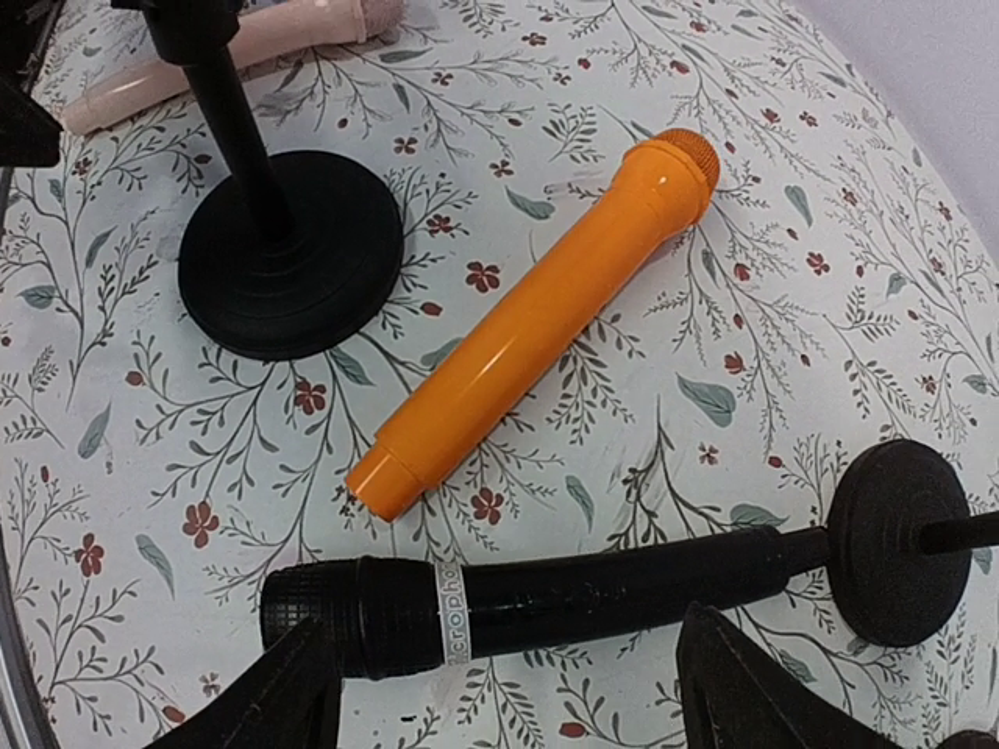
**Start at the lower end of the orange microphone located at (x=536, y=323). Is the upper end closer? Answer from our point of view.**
No

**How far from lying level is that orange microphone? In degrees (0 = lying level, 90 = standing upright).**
4 deg

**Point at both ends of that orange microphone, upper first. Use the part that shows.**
(x=706, y=141) and (x=367, y=506)

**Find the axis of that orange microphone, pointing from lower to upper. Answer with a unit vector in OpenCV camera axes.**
(0.66, -0.71, 0.24)

